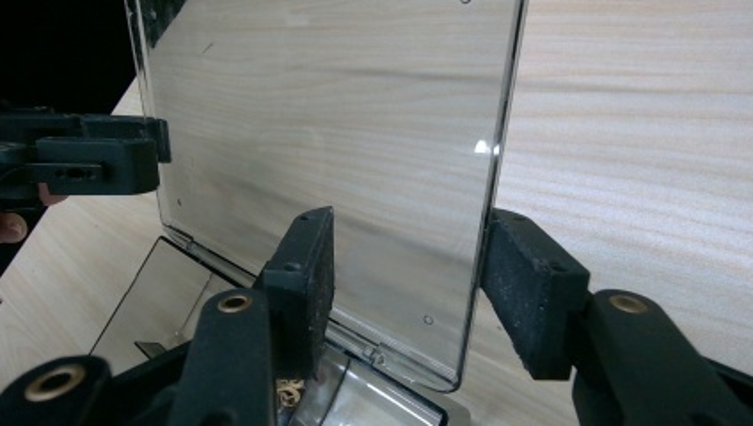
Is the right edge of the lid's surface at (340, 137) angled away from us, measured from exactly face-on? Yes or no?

no

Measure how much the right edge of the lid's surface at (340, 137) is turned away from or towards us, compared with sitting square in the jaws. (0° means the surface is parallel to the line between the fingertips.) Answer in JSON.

{"direction": "towards", "degrees": 26}

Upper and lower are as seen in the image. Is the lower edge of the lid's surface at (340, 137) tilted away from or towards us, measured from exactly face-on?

towards

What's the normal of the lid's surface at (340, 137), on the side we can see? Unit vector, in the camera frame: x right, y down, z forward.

[-0.43, -0.41, -0.80]

